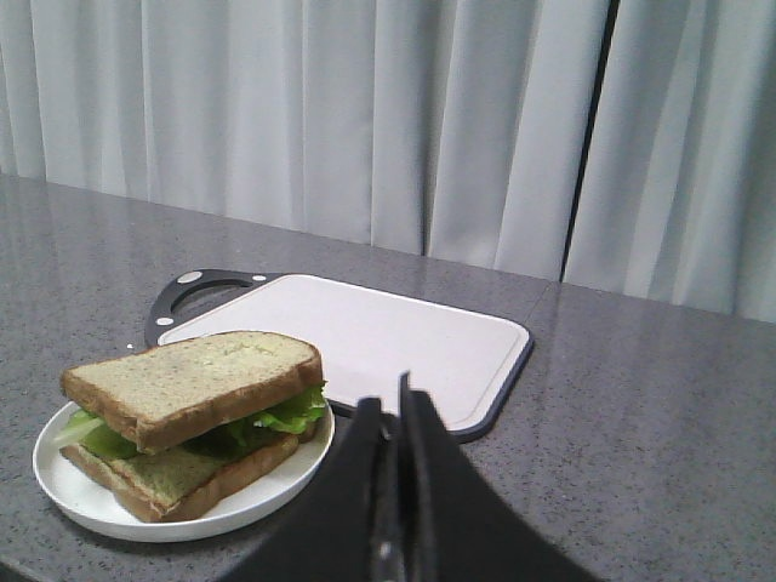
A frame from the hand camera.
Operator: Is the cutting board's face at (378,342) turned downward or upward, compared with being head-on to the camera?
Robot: up
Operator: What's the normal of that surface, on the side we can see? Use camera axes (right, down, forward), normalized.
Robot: [0.07, -0.93, -0.35]
